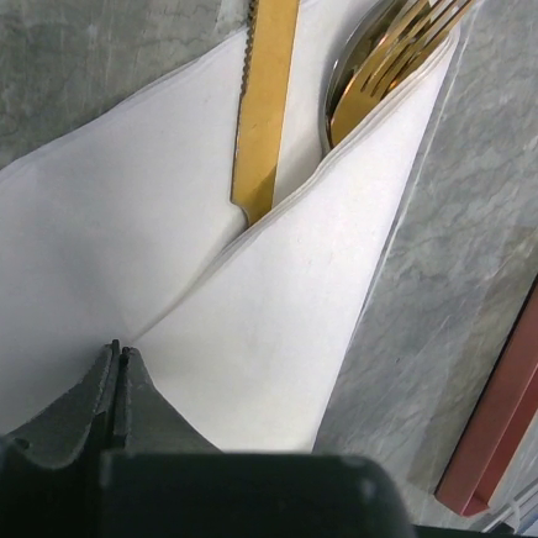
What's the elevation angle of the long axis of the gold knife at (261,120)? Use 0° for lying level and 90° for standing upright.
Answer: 3 deg
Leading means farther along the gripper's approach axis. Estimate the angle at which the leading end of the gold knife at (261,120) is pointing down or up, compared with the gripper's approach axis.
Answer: up by 57 deg
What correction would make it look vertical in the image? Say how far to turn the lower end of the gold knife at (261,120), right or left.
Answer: turn it right by 7 deg
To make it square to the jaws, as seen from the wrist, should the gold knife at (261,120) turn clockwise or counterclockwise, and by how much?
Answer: turn it counterclockwise by 4 deg
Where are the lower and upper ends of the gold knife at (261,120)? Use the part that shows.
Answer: (248,225) and (276,0)
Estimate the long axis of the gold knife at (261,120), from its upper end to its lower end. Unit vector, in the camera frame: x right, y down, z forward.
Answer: (-0.13, 0.97, 0.22)
